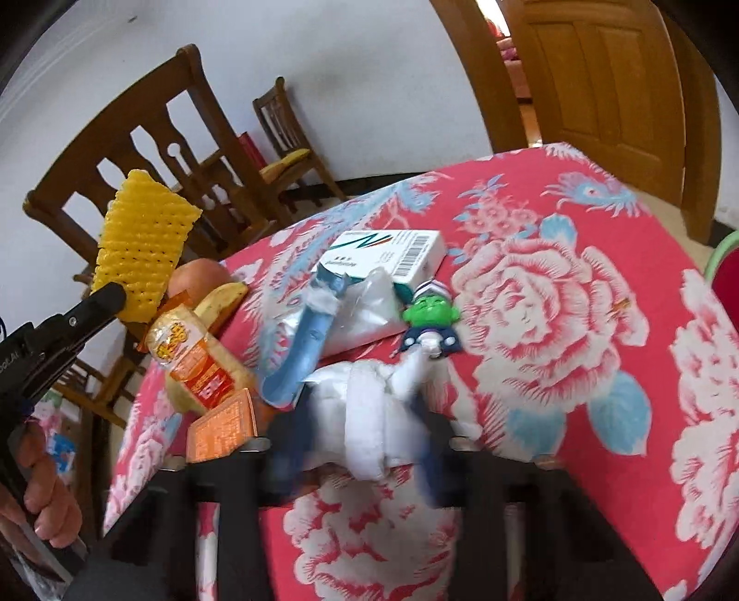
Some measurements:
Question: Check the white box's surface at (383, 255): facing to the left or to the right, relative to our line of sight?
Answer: Left.

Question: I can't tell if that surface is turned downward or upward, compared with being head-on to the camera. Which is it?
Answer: Up.

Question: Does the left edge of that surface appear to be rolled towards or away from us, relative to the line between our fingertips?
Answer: Away.

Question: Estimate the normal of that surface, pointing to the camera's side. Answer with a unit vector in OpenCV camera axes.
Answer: (-0.41, -0.64, -0.65)

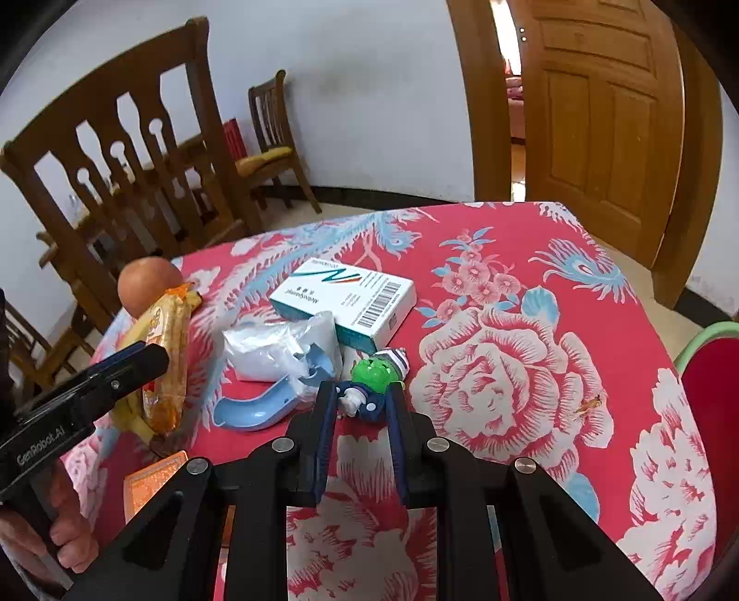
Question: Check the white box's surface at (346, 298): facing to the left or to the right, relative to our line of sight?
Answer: Left.

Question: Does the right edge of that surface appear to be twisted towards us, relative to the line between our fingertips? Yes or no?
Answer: Yes.

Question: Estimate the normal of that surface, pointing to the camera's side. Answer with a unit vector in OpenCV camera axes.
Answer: (-0.19, -0.71, -0.67)

